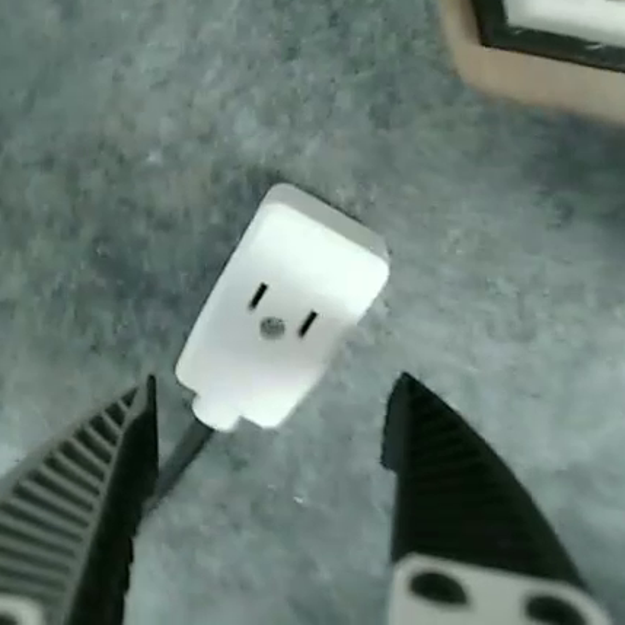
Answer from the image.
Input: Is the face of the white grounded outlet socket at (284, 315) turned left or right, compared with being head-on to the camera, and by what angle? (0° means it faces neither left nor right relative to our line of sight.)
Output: left by 6°
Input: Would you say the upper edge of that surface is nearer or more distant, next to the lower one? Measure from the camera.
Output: nearer
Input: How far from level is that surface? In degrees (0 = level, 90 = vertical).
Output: 3°
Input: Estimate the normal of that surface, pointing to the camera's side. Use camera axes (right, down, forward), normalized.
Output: (-0.06, 0.38, -0.92)
